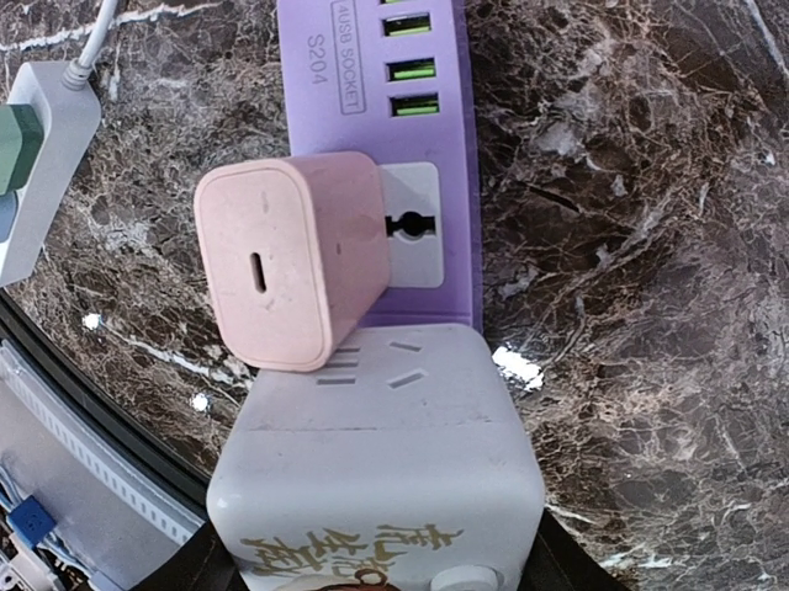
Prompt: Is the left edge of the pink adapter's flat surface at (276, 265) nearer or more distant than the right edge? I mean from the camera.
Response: More distant.

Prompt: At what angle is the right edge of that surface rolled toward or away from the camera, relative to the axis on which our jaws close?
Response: Toward the camera by 15 degrees.

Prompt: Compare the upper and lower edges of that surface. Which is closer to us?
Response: The upper edge.

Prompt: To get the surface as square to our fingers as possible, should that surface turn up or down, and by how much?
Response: Turn it down by 5 degrees.

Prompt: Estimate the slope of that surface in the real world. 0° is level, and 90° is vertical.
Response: 1 degree.

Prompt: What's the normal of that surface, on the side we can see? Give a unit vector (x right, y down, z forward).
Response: (-0.24, 0.33, -0.91)

